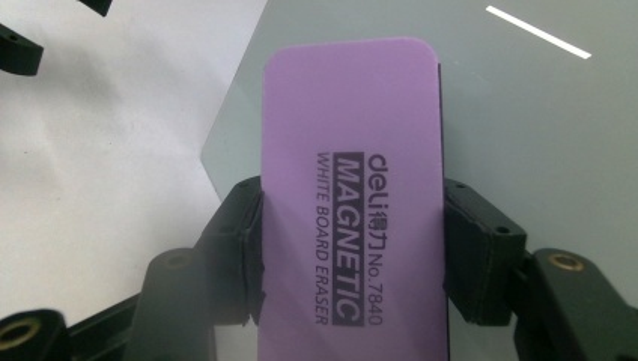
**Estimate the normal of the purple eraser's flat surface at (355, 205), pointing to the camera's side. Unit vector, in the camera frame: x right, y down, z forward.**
[-0.16, -0.15, -0.97]

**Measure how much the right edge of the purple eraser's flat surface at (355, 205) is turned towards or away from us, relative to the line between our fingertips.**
towards by 10°

